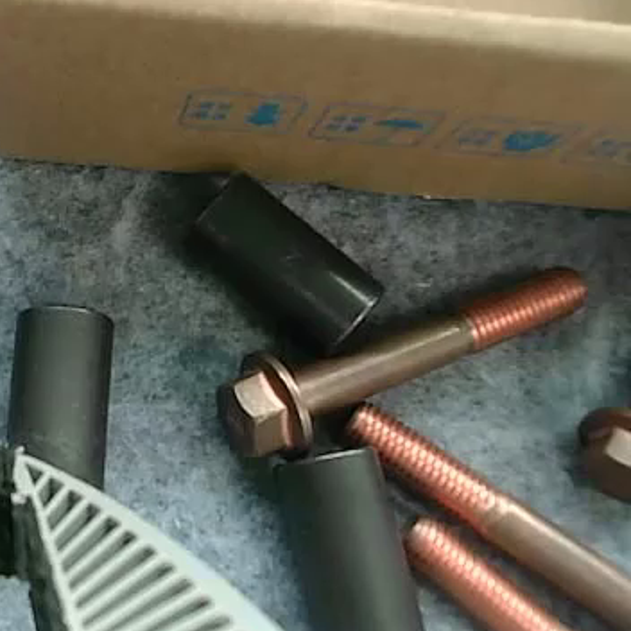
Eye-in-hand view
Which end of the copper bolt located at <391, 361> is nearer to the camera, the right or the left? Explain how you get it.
Ends: left <225, 426>; right <585, 285>
Axis, right to left (right, down, forward): x=-0.82, y=0.31, z=-0.48
Result: The left end
